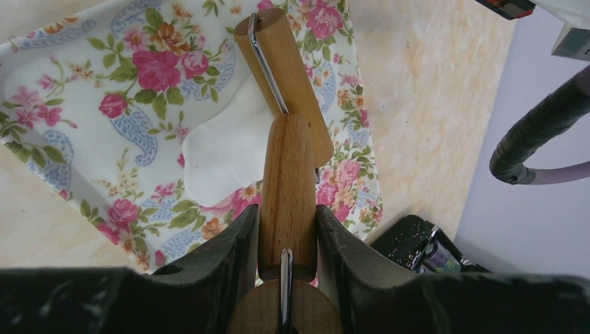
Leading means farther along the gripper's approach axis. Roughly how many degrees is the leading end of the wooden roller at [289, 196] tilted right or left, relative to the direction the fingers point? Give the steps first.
Ends: upper [289, 113]; lower [289, 282]
Axis, lower to upper (right, down, forward): [-0.01, -0.75, 0.67]
Fingers: [0.00, -0.76, 0.65]
Result: 0°
